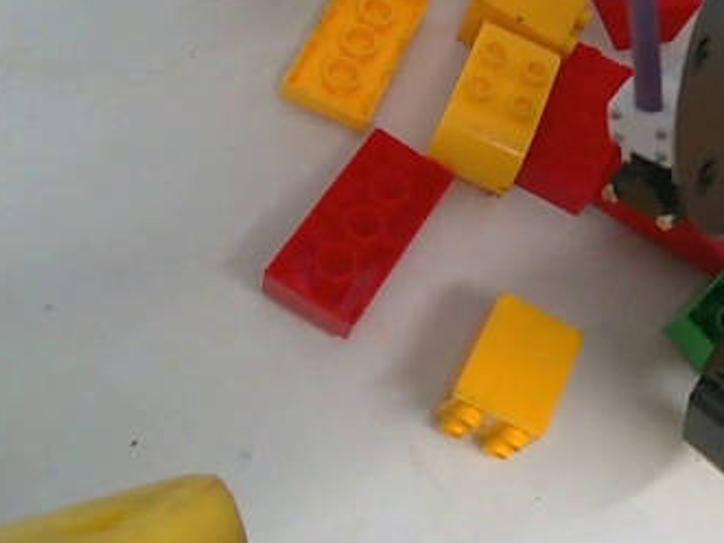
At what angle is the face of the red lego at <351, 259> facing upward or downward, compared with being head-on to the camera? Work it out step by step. Normal (right, down, forward): [0.16, -0.26, -0.95]
Result: 16° up
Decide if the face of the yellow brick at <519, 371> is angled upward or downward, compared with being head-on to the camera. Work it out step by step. Normal (right, down, forward): [0.10, -0.31, -0.94]
Result: up
